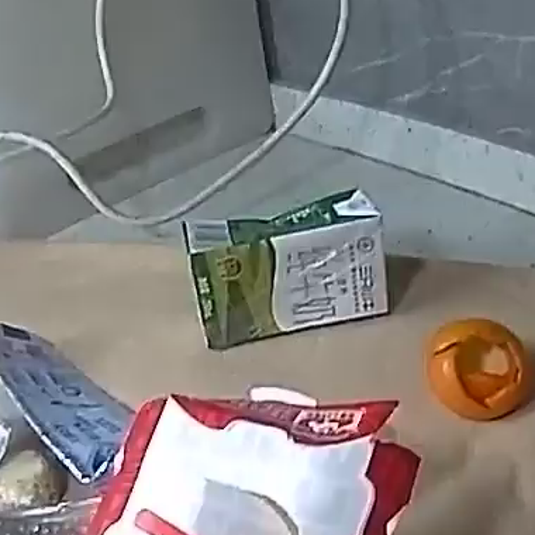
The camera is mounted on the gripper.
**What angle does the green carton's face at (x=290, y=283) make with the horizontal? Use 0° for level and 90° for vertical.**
89 degrees.

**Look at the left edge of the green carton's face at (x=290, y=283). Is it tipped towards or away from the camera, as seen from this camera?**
Towards.

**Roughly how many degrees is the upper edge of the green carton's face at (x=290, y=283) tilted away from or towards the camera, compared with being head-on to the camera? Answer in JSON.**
{"direction": "towards", "degrees": 31}

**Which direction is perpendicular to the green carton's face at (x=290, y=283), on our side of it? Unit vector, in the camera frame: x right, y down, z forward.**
x=0.19, y=0.49, z=-0.85

